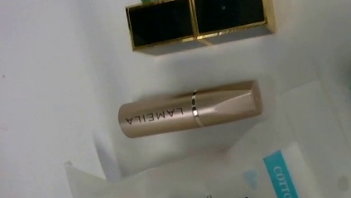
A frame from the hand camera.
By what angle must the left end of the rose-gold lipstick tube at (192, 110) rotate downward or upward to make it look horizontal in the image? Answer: Turn it 12 degrees up.
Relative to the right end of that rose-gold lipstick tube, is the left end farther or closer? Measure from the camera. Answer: Farther.
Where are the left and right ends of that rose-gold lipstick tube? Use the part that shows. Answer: (120, 126) and (260, 96)
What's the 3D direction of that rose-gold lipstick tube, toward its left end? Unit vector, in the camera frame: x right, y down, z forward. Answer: x=-0.86, y=0.22, z=0.45
